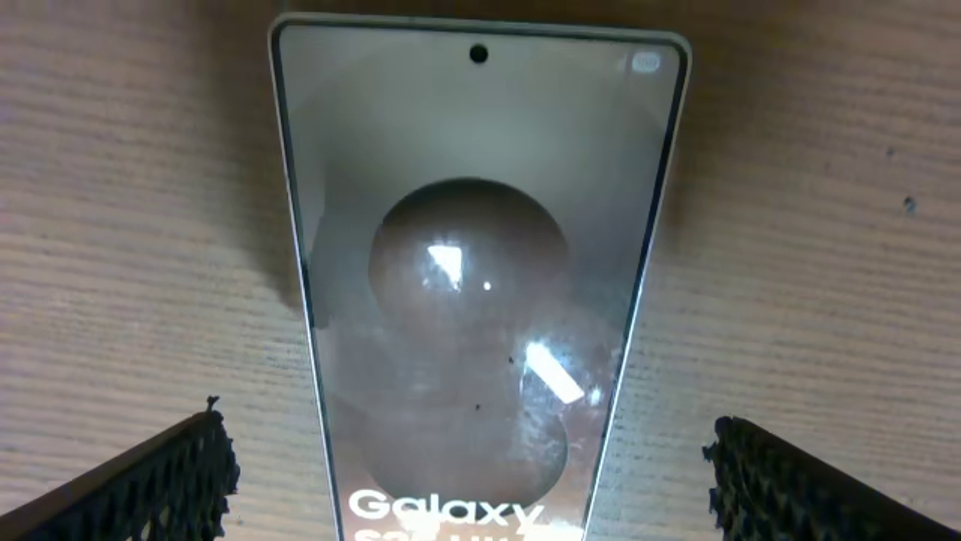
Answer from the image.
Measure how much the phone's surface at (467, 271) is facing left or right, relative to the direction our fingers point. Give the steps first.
Normal (right, down, forward): x=0.00, y=0.46, z=-0.89
Fingers: x=0.01, y=-0.44, z=0.90
Result: 0 degrees
